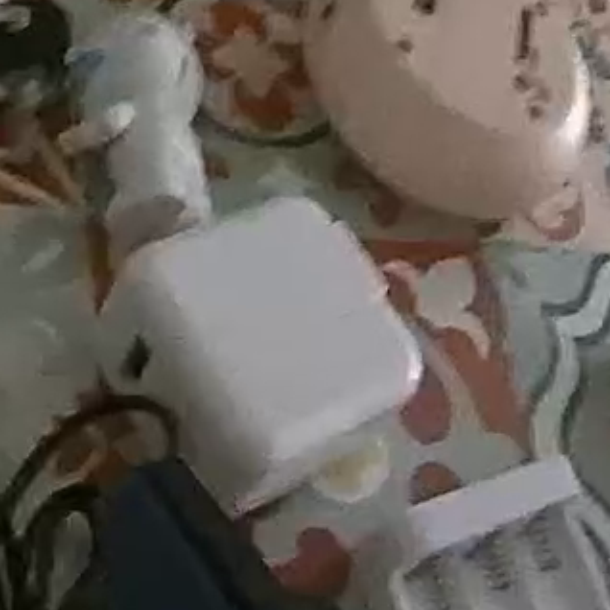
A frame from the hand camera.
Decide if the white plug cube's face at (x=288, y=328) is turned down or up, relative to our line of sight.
up

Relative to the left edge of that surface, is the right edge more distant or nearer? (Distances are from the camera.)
more distant

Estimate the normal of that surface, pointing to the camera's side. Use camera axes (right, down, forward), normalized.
x=0.40, y=-0.53, z=-0.75

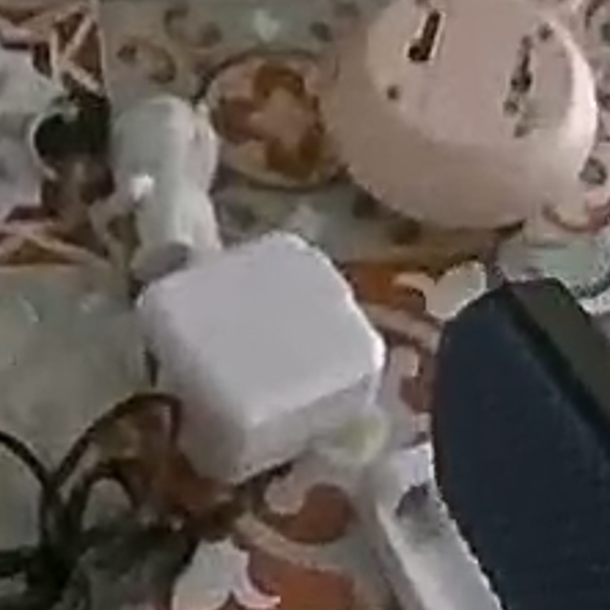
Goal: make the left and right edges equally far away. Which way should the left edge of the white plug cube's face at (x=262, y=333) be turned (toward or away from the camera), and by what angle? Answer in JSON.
{"turn": "away", "degrees": 10}

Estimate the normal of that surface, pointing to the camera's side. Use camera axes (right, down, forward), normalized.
x=0.15, y=-0.61, z=-0.78

